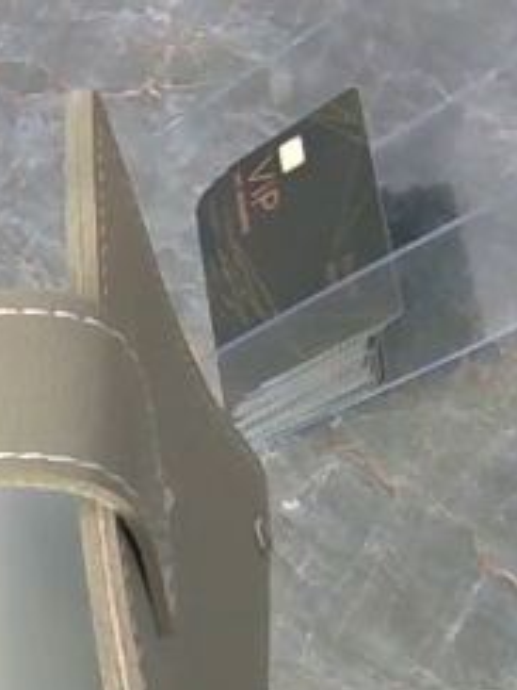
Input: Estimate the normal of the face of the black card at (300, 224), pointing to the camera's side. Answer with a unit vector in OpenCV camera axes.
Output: (-0.60, -0.38, -0.71)
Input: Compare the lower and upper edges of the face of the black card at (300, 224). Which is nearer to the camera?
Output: The lower edge
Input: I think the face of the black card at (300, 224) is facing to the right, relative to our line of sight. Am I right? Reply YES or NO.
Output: NO
